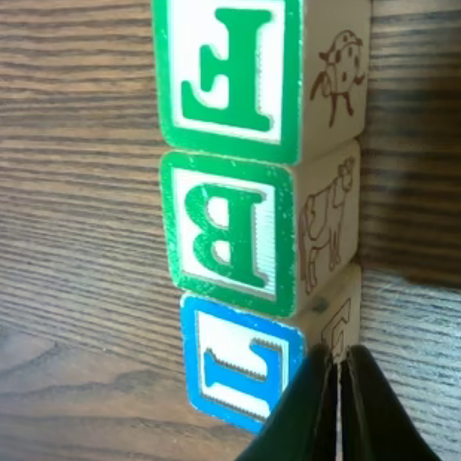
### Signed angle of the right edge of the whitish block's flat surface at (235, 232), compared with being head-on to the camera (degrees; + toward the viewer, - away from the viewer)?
37

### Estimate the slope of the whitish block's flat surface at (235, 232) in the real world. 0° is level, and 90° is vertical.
1 degree

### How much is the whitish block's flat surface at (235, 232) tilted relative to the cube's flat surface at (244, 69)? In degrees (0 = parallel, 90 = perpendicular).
1 degree

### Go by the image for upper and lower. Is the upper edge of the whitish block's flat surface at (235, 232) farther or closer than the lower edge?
closer

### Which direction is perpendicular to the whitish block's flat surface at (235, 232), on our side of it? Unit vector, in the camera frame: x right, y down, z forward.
x=-0.57, y=0.33, z=-0.75

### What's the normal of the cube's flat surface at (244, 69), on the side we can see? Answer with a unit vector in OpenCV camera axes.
x=-0.57, y=0.35, z=-0.75

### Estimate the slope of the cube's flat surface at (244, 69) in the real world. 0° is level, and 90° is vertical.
1 degree

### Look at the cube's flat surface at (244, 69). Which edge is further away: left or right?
left

